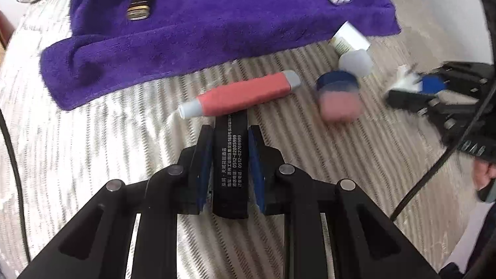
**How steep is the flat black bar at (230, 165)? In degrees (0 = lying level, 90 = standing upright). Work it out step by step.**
Ends: upper (232, 110); lower (229, 219)
Axis, lower to upper (right, down, forward): (0.00, -0.97, 0.22)
Up: (0.14, -0.26, -0.96)
Result: 2 deg

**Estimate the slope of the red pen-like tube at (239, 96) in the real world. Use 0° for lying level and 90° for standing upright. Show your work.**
Ends: right (299, 77); left (178, 113)
Axis, left to right (right, down, forward): (0.86, -0.34, 0.38)
Up: (0.14, -0.26, -0.96)
Result: 9 deg

